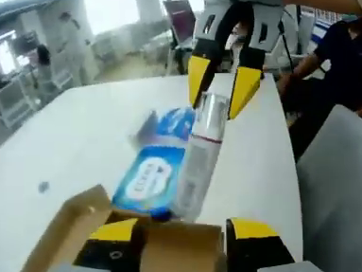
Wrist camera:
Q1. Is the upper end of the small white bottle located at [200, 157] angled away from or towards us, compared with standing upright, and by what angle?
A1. 32 deg away.

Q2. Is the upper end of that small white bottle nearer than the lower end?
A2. Yes.

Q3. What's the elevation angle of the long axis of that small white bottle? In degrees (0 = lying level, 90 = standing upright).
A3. 52 deg.

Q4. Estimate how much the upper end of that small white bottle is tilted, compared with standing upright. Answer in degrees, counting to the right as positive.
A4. 25

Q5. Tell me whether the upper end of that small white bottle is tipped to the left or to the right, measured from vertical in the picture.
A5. Right.

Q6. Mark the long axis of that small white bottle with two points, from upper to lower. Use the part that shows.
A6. [215, 94] and [184, 220]

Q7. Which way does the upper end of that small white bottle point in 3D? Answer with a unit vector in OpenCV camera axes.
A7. (0.22, -0.97, -0.10)

